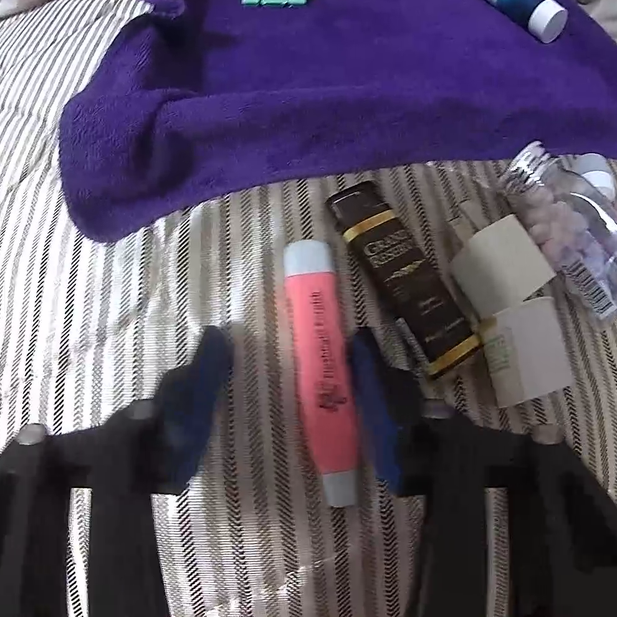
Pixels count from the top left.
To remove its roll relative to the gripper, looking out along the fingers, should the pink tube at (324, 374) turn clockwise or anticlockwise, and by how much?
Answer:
turn it 8° clockwise
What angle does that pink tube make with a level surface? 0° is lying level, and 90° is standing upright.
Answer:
3°
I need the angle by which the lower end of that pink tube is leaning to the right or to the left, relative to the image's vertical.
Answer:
8° right
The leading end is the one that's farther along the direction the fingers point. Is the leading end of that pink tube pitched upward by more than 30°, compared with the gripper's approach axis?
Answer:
yes
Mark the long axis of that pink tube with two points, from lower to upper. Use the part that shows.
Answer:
(341, 507) and (305, 240)
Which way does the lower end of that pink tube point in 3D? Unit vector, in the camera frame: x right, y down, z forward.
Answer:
(0.13, 0.96, -0.24)
